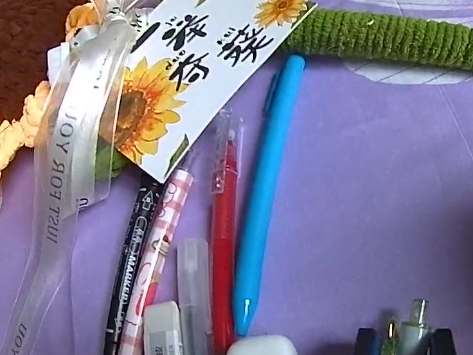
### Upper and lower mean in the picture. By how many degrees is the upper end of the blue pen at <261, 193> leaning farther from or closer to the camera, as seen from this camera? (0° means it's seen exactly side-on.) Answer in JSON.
{"direction": "farther", "degrees": 31}

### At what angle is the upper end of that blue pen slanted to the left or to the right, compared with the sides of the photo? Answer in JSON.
{"direction": "right", "degrees": 11}

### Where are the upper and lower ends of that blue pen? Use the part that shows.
<294, 54> and <241, 336>

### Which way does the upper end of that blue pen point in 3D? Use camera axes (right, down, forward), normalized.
x=0.19, y=-0.85, z=0.48

